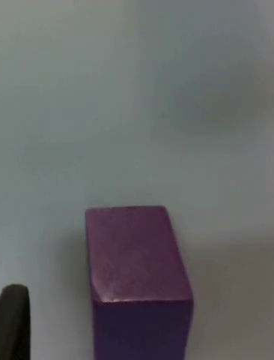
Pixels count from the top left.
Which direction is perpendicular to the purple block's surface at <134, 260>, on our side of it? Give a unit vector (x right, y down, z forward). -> [0.06, -0.79, -0.61]
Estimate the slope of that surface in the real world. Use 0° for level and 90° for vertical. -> 45 deg
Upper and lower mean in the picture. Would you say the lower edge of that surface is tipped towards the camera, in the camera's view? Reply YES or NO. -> YES
